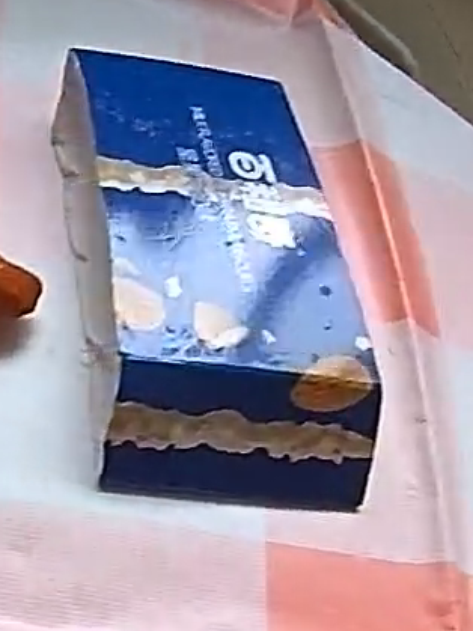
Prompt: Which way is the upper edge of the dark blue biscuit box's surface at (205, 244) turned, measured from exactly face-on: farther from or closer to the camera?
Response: Farther

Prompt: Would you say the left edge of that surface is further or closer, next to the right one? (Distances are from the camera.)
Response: Closer

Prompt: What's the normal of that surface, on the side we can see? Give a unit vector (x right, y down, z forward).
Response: x=0.37, y=-0.60, z=-0.71

